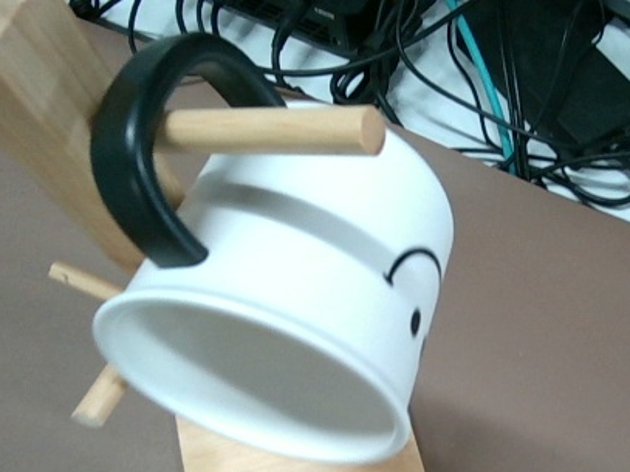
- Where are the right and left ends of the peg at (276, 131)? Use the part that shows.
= (387, 131) and (154, 132)
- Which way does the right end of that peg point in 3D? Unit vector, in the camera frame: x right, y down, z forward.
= (0.78, 0.05, -0.63)
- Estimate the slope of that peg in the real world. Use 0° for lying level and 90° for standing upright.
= 22°
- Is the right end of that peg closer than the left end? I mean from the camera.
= yes
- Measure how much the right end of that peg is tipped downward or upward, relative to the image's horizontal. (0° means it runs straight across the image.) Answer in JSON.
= {"direction": "none", "degrees": 0}
